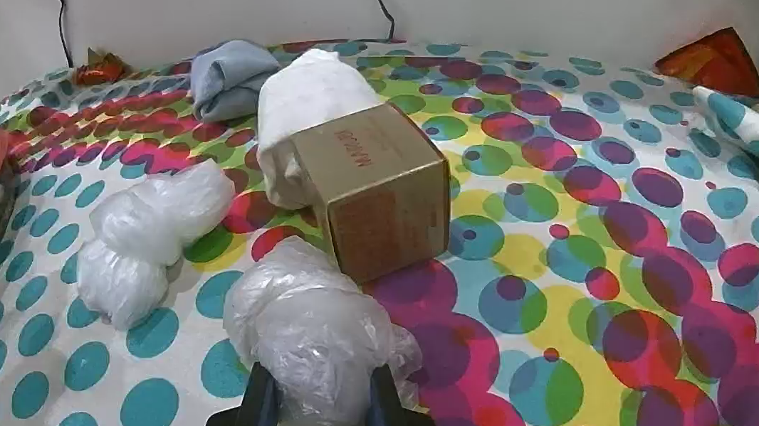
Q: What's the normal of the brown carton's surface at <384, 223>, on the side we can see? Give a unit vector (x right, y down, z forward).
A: x=0.37, y=0.59, z=-0.71
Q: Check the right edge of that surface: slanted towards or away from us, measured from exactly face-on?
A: away
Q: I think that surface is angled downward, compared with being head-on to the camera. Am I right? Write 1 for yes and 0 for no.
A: 1
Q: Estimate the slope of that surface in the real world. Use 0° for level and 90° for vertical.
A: 89 degrees
